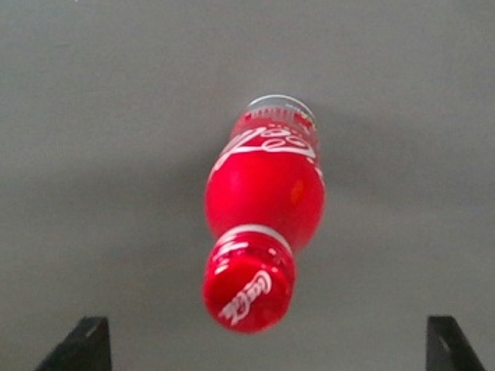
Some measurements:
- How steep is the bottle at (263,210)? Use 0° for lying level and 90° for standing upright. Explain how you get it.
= Ends: upper (287,96); lower (237,331)
Axis, lower to upper (right, down, forward): (0.15, -0.53, 0.83)
Up: (-0.08, 0.34, -0.94)
Result: 77°
